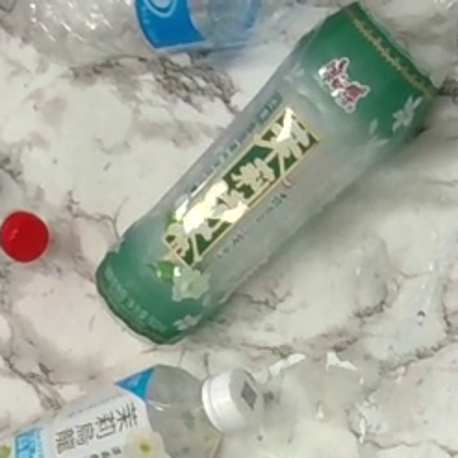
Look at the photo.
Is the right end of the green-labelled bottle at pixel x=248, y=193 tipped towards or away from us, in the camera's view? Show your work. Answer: Ends: right x=400, y=45; left x=119, y=318
Axis, left to right (right, down, forward): x=0.69, y=-0.66, z=-0.30
Result: Towards.
